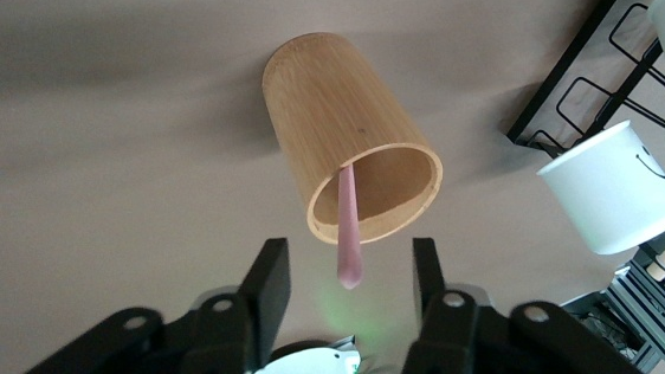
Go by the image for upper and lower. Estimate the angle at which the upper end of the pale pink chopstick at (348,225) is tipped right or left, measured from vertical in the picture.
2 degrees left
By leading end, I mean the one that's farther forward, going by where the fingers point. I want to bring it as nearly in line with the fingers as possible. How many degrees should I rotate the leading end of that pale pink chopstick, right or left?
turn it 5 degrees right
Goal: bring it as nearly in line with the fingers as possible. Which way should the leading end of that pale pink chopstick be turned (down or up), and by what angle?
turn it 7 degrees down
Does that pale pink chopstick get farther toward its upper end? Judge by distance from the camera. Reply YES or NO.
YES
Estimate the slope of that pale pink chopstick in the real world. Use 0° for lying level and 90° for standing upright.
61 degrees
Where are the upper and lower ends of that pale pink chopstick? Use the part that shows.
(345,165) and (350,289)
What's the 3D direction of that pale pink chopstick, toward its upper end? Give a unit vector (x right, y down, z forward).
x=0.01, y=-0.43, z=0.90
